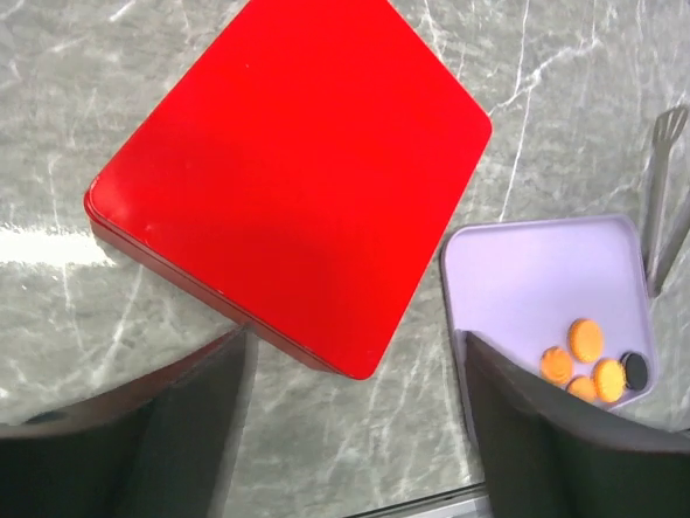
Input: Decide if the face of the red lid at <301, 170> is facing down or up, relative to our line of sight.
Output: Up
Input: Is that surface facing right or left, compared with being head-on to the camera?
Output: Right
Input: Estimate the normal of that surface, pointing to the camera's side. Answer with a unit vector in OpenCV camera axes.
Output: (0.46, -0.11, -0.88)
